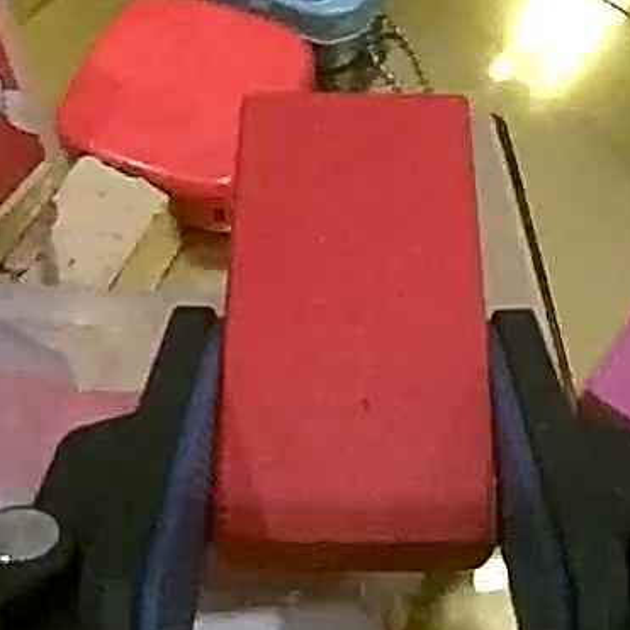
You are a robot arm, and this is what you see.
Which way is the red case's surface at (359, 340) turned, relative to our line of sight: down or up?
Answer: Up.
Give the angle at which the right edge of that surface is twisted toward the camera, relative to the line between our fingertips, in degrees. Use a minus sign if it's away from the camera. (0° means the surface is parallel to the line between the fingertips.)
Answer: 1
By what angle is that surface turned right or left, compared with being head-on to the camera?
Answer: Left by 1°.
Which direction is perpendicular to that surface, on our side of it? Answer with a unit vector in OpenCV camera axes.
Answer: x=-0.05, y=-0.39, z=-0.92
